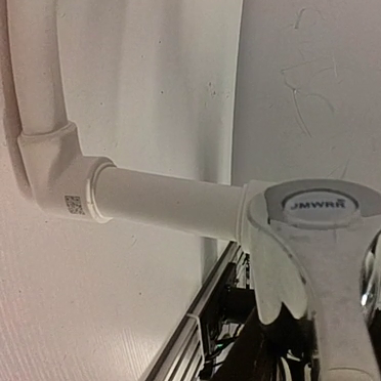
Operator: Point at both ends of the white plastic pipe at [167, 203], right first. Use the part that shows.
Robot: [241, 215] and [94, 188]
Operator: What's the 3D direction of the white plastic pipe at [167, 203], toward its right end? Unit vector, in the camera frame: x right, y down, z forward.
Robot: x=0.93, y=0.14, z=-0.35
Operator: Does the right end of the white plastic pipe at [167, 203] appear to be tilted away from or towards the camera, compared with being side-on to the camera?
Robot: towards
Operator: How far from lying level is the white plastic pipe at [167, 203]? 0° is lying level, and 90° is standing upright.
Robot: 87 deg
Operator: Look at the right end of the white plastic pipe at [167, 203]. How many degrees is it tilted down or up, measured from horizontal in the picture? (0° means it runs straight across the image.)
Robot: down by 11 deg
